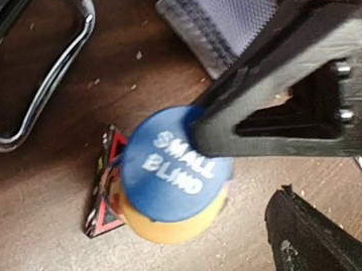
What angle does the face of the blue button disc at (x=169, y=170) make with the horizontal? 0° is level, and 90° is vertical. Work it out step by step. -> Normal (right, down, forward): (0.43, 0.15, -0.89)
Up: (0.53, -0.03, -0.85)
Result: 12 deg.
